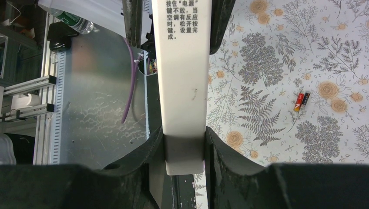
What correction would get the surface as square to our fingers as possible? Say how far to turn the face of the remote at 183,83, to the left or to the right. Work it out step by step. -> Normal (right, down, forward): x=0.07, y=0.50, z=-0.87
Fingers: x=0.01, y=-0.76, z=0.65
Result: turn it 5 deg left
